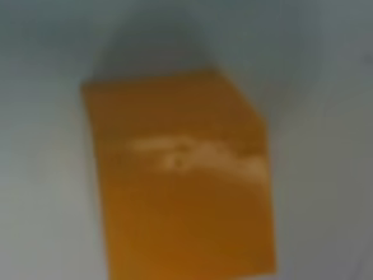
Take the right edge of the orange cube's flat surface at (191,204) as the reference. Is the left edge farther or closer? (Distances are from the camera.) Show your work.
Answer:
Normal (right, down, forward): (0.24, 0.33, -0.91)
Result: Closer
